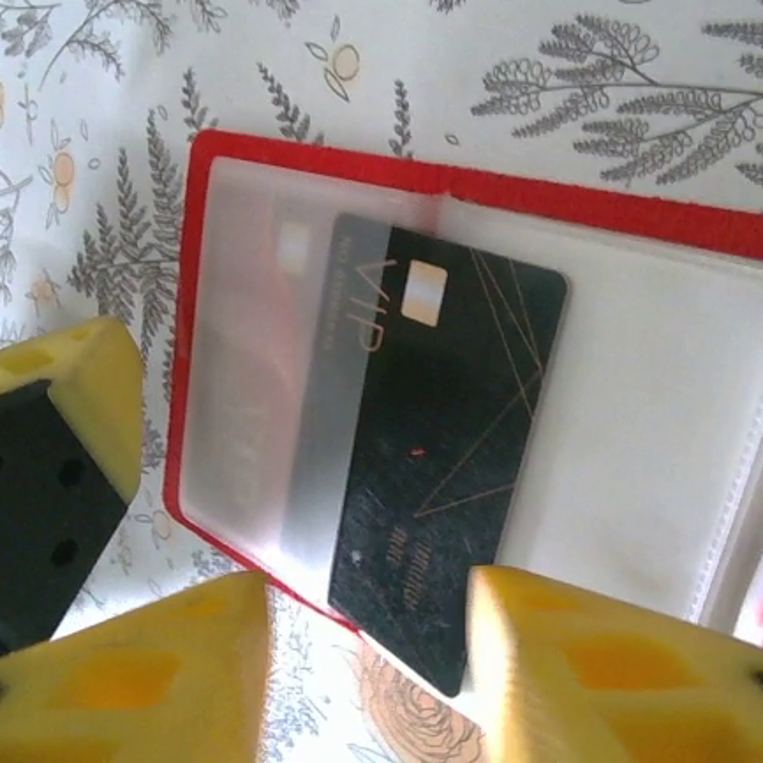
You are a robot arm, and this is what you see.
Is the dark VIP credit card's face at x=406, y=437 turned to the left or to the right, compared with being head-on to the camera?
Left.

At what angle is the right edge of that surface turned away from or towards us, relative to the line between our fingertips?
Towards by 40°.

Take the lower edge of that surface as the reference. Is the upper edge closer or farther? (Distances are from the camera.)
Closer.

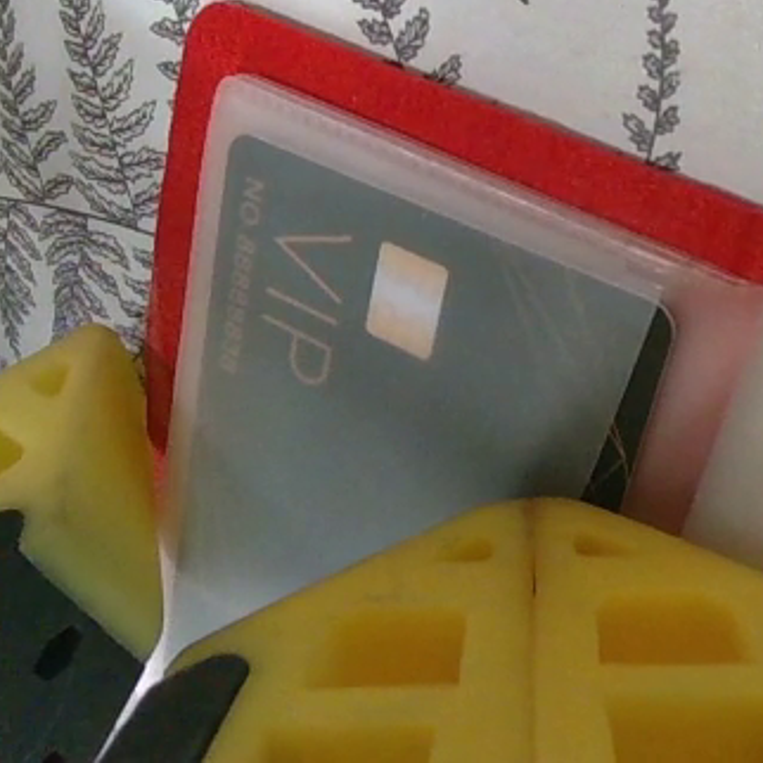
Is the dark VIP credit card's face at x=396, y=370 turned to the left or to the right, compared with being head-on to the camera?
Left.

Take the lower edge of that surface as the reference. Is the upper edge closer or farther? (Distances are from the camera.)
Closer.

